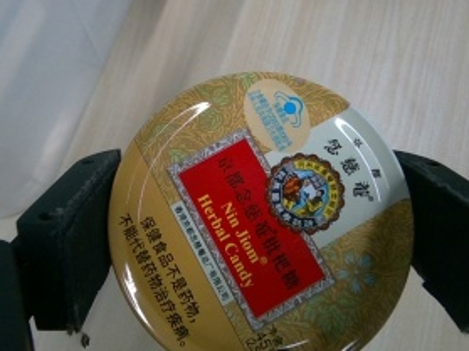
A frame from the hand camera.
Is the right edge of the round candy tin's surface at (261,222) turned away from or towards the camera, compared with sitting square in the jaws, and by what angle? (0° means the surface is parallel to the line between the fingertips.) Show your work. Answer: Normal (right, down, forward): [0.03, -0.06, -1.00]
Line between the fingertips: [1.00, 0.00, 0.03]
Result: 0°
